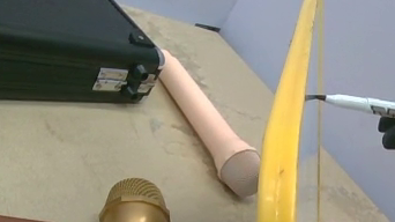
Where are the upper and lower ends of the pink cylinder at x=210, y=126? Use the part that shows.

x=158, y=52 and x=256, y=192

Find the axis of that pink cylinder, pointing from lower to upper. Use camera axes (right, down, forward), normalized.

(-0.39, -0.56, 0.73)

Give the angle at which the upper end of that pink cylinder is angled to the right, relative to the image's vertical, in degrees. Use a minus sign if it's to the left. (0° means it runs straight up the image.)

-35

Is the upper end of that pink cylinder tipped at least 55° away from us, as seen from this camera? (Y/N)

N

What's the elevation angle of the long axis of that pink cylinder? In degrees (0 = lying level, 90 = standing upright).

3°.

